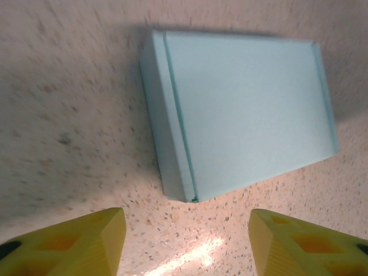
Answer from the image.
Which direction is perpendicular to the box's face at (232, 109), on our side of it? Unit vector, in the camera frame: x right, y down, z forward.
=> (0.43, -0.11, -0.90)
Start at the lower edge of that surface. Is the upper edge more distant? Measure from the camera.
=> yep
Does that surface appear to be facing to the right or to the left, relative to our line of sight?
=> to the right
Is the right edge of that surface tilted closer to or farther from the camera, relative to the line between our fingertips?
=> farther from the camera
